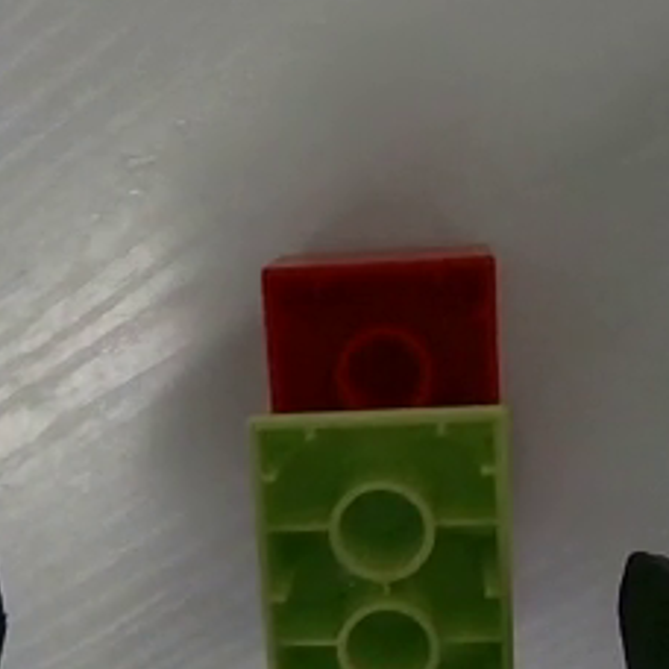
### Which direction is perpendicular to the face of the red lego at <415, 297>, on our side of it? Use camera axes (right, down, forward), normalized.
x=-0.11, y=0.10, z=-0.99

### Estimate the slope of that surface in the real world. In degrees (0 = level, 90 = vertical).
3 deg

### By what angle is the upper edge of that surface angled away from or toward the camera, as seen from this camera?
4 deg toward

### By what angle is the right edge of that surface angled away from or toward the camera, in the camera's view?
2 deg toward

